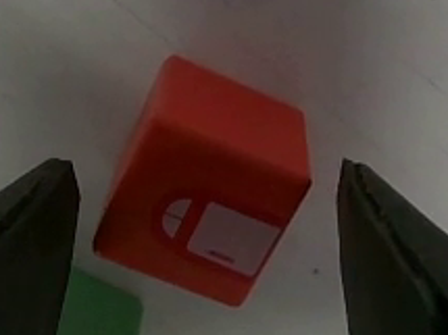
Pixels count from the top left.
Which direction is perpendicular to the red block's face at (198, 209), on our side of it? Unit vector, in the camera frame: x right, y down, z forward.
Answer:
[-0.03, 0.47, -0.88]
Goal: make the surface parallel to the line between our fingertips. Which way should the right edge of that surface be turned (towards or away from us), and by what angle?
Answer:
0°
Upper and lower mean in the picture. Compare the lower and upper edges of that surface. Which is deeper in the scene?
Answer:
lower
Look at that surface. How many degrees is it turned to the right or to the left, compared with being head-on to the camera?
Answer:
4° left
